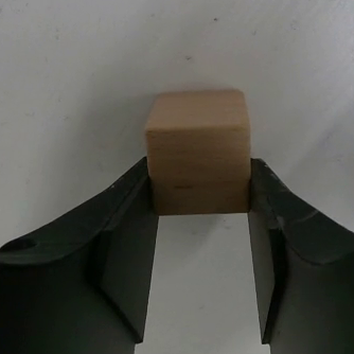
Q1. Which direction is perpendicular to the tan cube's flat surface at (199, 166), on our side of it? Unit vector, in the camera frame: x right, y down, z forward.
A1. x=-0.10, y=0.52, z=-0.85

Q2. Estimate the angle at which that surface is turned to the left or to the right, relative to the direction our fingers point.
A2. 1° left.

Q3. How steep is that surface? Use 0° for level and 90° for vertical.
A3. 2°.

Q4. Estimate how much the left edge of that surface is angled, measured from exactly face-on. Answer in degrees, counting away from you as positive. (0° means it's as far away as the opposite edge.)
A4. 3

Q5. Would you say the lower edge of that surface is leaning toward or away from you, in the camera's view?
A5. Away.

